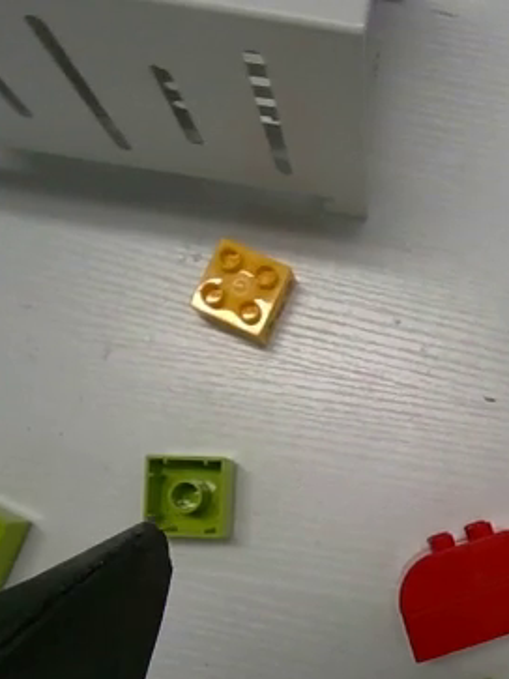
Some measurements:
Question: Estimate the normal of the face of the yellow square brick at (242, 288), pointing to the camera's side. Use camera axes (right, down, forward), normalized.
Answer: x=-0.19, y=-0.19, z=-0.96

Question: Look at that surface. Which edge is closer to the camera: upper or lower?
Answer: lower

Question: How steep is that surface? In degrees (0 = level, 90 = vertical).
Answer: 2 degrees

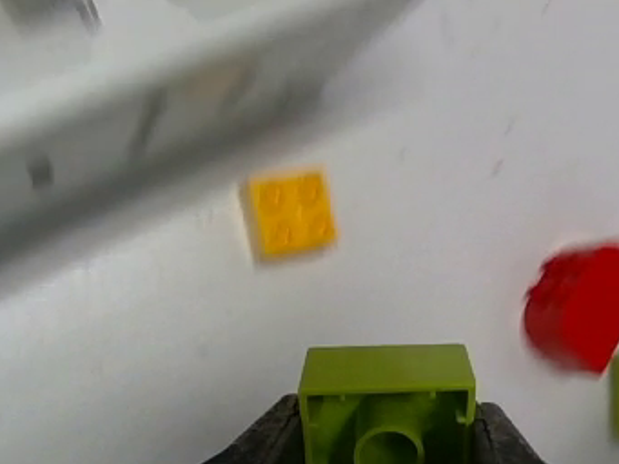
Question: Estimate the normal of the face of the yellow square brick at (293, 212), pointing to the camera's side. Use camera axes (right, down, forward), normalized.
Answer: x=0.29, y=-0.09, z=-0.95

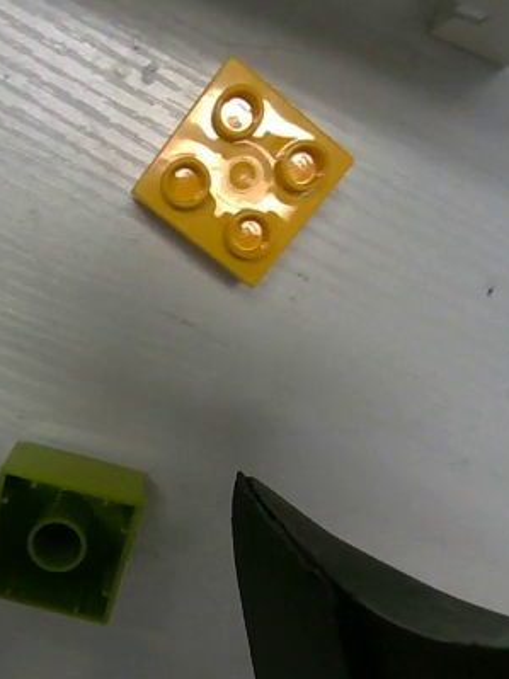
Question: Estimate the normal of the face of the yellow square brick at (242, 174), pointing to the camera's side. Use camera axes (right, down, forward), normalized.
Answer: x=0.13, y=0.14, z=-0.98

